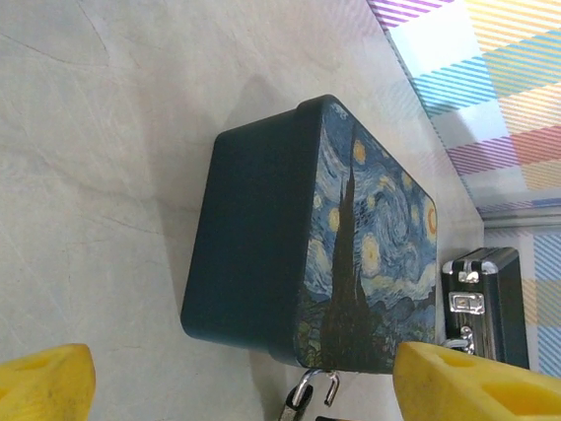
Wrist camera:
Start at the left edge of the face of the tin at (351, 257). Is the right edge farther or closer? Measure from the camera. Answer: Farther.
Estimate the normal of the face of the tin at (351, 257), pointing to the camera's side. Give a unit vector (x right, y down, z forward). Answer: [0.79, -0.09, -0.61]
